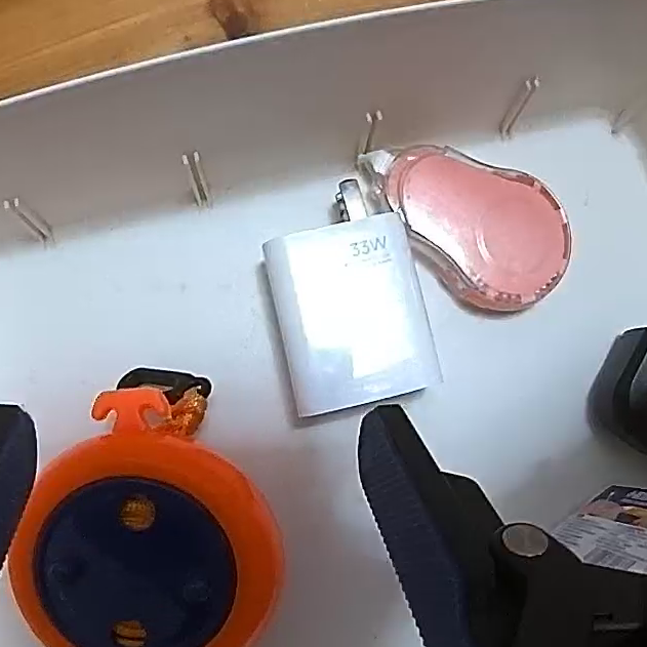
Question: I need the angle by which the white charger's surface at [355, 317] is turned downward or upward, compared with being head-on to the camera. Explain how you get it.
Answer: Normal (right, down, forward): (0.12, -0.10, -0.99)
Result: up by 6°

